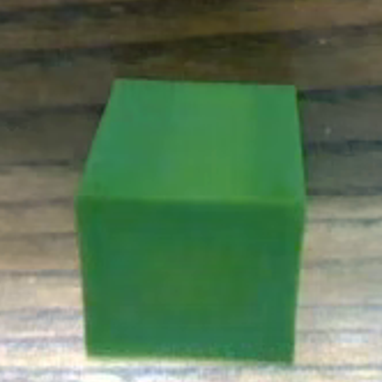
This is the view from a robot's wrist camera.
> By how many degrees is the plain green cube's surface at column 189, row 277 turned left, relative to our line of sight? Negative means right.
7
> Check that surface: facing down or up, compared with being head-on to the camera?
down
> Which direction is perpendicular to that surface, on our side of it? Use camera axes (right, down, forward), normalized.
x=-0.10, y=0.54, z=-0.84
